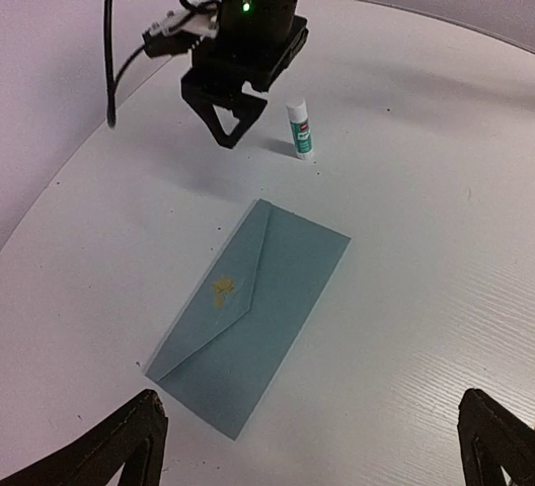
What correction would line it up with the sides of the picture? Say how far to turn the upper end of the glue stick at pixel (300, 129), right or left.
turn it right by 12 deg
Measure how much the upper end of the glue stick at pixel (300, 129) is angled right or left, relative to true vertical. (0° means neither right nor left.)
left by 1 deg
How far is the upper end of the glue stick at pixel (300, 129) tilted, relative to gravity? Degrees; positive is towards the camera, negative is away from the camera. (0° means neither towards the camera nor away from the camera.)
-11
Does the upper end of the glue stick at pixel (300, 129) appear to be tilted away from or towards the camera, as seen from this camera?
towards
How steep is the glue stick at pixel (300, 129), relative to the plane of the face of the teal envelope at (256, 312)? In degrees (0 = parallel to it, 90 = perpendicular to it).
78 deg
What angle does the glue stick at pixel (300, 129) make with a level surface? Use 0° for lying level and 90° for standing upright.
79 deg
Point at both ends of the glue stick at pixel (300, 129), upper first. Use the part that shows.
(294, 99) and (306, 159)
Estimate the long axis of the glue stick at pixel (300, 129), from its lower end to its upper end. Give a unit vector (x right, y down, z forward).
[-0.24, -0.61, -0.76]
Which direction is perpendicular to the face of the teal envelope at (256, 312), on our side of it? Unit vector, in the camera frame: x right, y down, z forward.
[-0.22, -0.44, -0.87]
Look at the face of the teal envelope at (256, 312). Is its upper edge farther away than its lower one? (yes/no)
yes
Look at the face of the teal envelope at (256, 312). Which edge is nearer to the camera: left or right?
right
